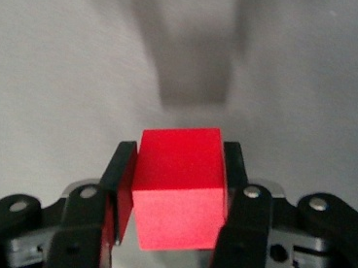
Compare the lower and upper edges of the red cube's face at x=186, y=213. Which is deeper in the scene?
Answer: Lower
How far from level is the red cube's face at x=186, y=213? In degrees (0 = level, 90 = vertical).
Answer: 4°
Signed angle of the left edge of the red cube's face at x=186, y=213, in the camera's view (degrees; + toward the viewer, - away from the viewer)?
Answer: -3
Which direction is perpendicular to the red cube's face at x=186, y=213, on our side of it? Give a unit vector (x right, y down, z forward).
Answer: (-0.05, 0.61, -0.79)
